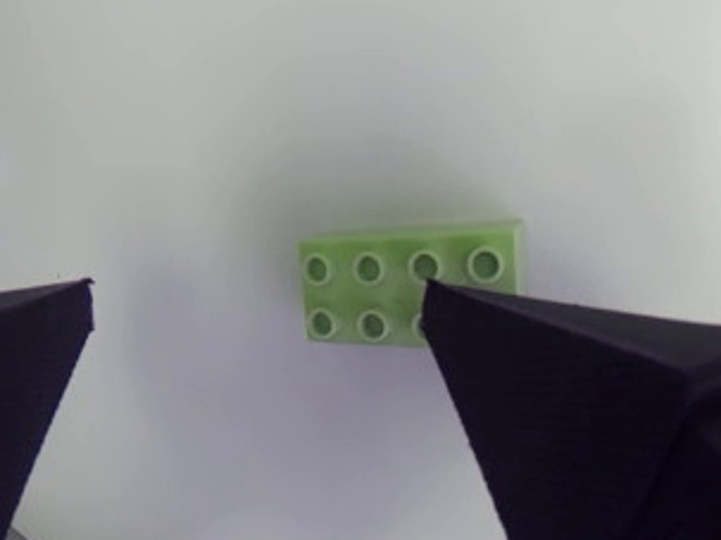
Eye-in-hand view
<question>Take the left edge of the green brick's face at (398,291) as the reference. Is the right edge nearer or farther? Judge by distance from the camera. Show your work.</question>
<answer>Normal (right, down, forward): x=-0.43, y=0.22, z=-0.87
Result: nearer</answer>
